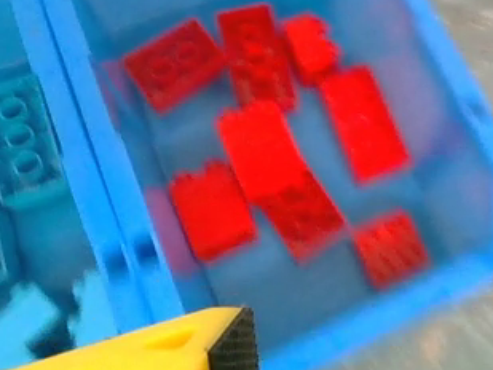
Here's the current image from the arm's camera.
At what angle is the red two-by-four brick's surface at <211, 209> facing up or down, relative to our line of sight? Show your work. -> Normal (right, down, forward): x=-0.08, y=-0.25, z=-0.96
Result: 13 degrees up.
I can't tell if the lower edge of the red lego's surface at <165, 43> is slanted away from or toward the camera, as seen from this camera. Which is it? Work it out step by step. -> Normal (right, down, forward): x=-0.06, y=-0.17, z=-0.98
Result: Toward.
